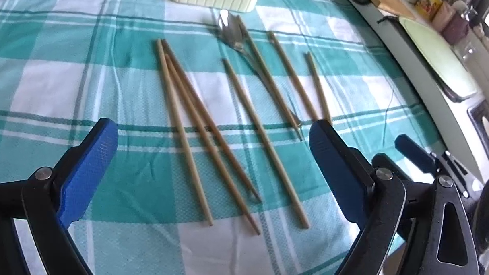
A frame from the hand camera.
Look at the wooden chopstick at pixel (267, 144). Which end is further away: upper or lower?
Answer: Upper.
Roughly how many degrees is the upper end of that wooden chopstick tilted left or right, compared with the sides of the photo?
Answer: Left by 27 deg.
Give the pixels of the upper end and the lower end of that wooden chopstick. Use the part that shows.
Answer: (224, 58) and (309, 228)
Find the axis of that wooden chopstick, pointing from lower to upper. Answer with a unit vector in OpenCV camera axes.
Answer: (-0.40, -0.86, 0.30)
